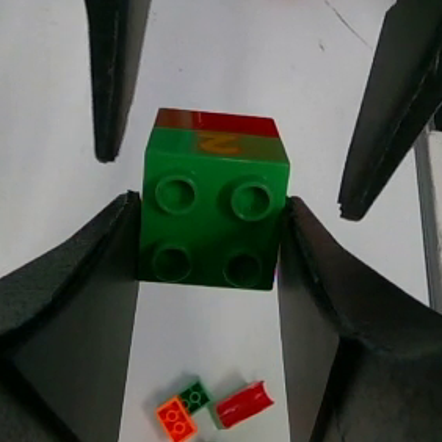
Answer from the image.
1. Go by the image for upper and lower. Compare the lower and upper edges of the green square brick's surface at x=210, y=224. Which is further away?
the lower edge
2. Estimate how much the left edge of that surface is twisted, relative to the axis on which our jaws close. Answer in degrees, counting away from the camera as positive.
-1
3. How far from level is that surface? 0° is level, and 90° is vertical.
44 degrees
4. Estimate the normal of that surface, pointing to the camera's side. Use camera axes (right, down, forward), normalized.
x=-0.01, y=0.36, z=-0.93
